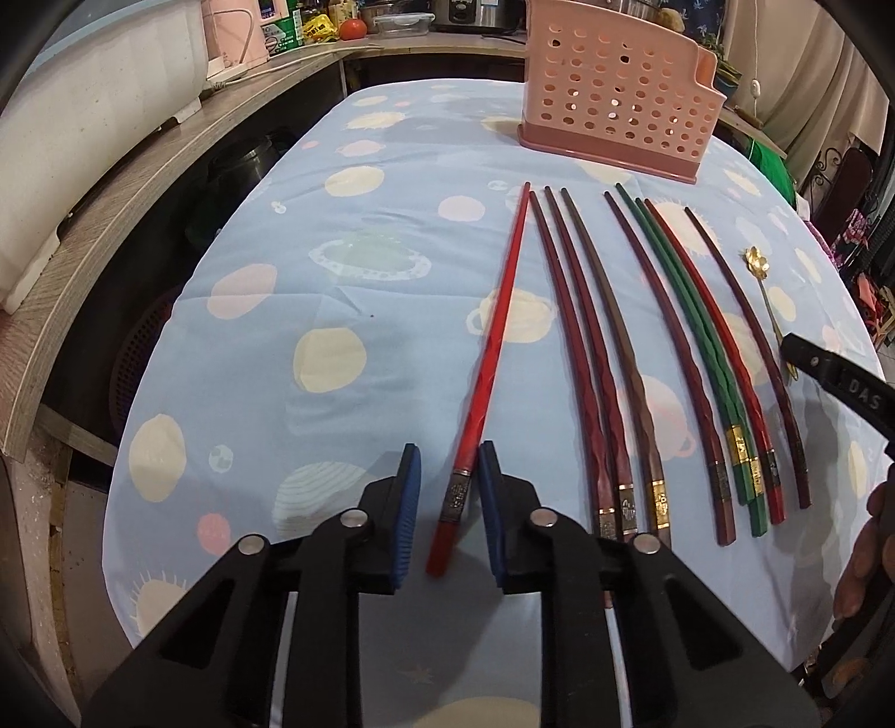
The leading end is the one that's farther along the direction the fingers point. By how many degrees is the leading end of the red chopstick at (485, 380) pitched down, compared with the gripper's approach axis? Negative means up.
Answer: -45
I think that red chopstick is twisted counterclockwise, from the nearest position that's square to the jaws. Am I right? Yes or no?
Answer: No.
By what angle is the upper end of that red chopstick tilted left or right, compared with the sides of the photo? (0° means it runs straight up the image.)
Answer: Right by 13 degrees.
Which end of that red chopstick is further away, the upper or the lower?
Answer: Upper.
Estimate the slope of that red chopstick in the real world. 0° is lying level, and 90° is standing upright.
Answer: 0 degrees.
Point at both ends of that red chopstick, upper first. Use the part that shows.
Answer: (527, 182) and (433, 576)
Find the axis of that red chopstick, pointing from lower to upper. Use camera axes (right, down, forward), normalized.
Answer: [0.26, -0.84, 0.47]
